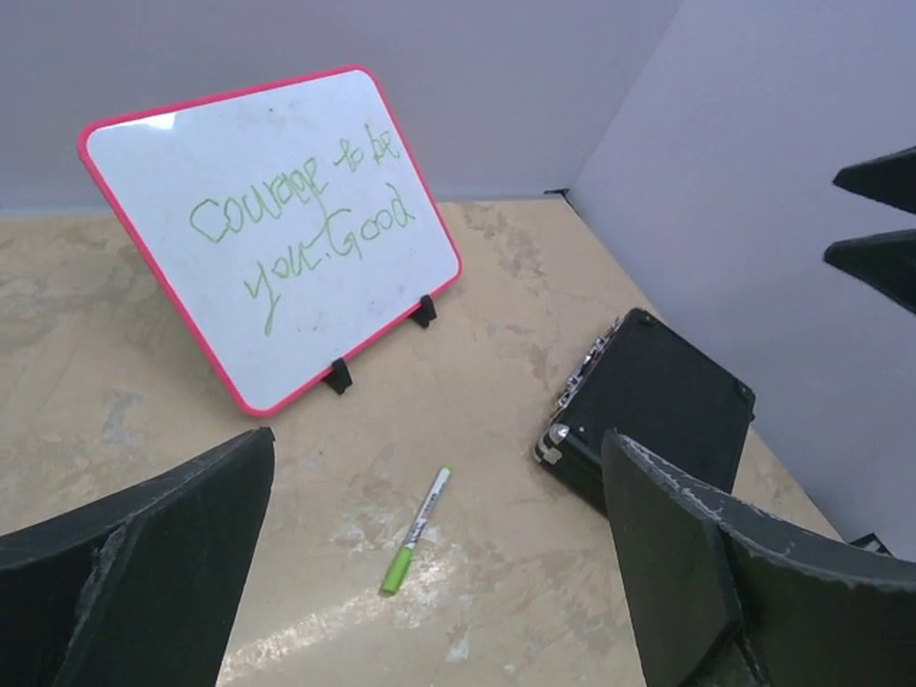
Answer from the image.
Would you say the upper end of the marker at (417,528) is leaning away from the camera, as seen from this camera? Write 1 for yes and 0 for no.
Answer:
1
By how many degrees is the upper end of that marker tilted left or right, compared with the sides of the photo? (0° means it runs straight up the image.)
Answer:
26 deg right
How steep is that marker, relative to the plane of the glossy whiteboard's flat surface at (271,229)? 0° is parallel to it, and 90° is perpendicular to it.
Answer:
10 deg
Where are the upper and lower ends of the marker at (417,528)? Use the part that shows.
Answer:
(447,466) and (386,594)
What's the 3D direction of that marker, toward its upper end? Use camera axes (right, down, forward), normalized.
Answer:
(0.35, -0.59, 0.73)
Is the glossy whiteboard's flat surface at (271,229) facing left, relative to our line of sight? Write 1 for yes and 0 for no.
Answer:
0
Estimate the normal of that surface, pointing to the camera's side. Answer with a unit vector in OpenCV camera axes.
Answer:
(0.71, -0.14, -0.69)
